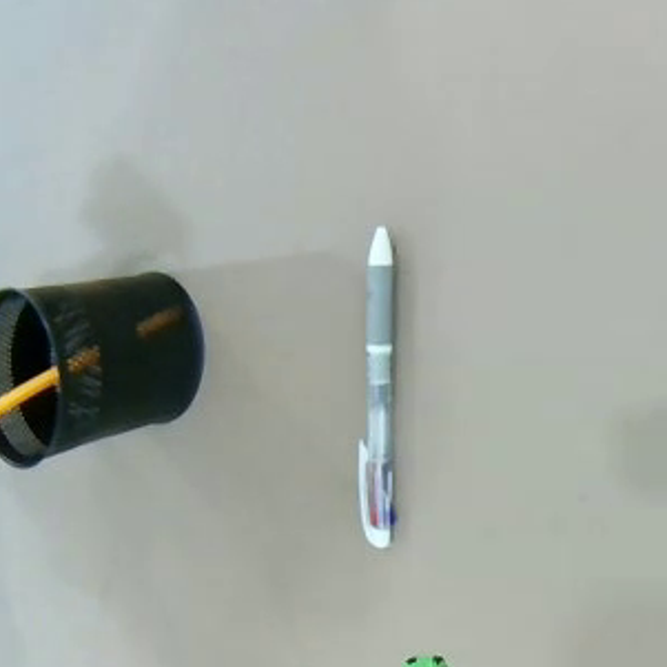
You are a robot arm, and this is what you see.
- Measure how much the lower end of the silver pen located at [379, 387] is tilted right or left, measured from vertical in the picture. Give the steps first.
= Ends: lower [378, 548]; upper [387, 227]
Result: left by 2 deg
